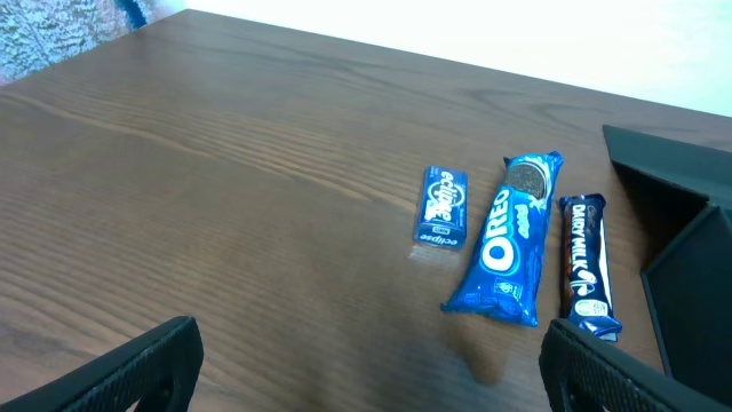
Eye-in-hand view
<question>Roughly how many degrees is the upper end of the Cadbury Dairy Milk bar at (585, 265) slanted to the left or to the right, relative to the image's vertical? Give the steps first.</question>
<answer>Ends: upper (580, 195); lower (590, 338)
Result: 4 degrees left</answer>
